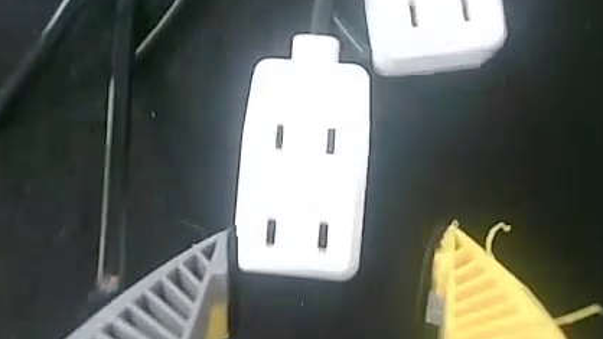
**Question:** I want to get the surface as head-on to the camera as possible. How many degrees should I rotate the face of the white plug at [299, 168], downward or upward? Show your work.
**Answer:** Normal (right, down, forward): (-0.03, -0.03, -1.00)
Result: turn it 2 deg downward

